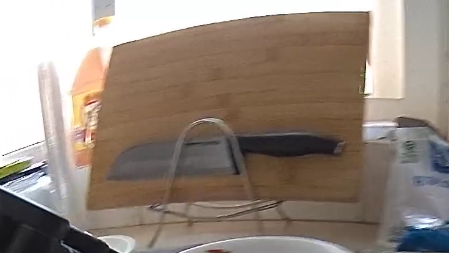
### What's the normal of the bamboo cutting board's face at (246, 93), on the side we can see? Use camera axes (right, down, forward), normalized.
x=-0.40, y=-0.30, z=-0.87

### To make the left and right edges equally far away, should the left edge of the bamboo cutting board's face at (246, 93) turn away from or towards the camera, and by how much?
Turn it 23° towards the camera

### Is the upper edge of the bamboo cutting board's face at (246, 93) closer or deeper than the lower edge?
Deeper

